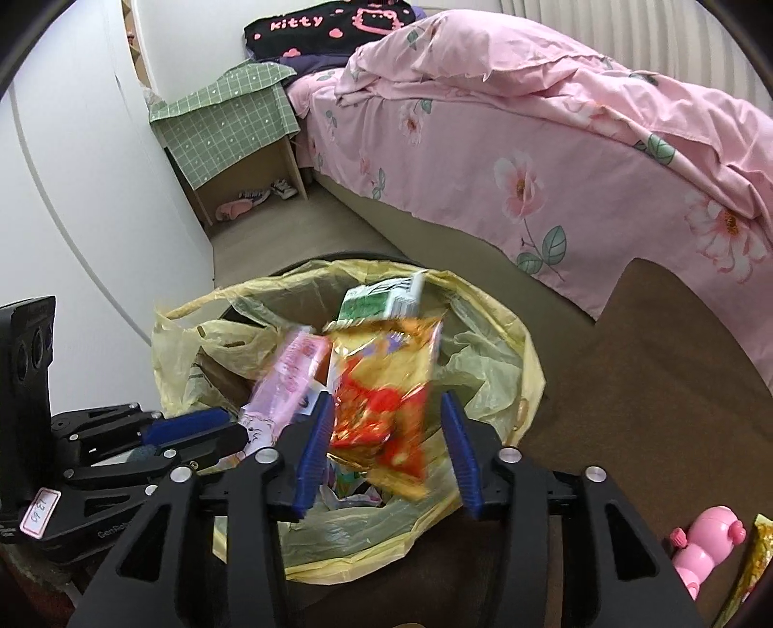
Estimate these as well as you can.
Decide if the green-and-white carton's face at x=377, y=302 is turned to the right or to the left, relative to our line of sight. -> left
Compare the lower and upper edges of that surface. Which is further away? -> upper
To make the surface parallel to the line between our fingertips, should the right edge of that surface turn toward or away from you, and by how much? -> turn it away from me by 25°
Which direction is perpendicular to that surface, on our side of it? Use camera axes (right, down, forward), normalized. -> (-0.42, -0.56, -0.71)
